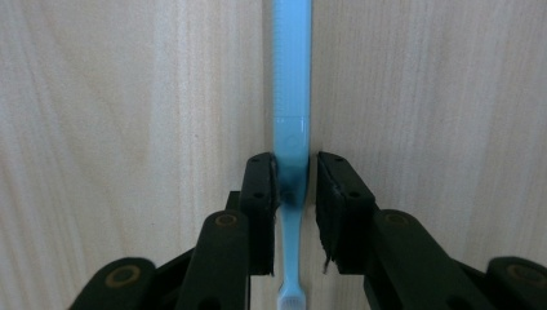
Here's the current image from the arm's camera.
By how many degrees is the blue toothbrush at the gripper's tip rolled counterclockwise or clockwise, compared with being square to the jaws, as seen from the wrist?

Counterclockwise by 1 degree

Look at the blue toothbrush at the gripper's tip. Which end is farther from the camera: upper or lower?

The lower end

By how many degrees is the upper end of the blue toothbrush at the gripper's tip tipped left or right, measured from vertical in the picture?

0 degrees

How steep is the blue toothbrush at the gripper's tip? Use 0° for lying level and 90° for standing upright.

0 degrees

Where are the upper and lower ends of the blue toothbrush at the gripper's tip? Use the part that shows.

x=293, y=0 and x=291, y=309

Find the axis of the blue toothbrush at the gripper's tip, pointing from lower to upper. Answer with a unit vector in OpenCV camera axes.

x=-0.01, y=-0.97, z=-0.26

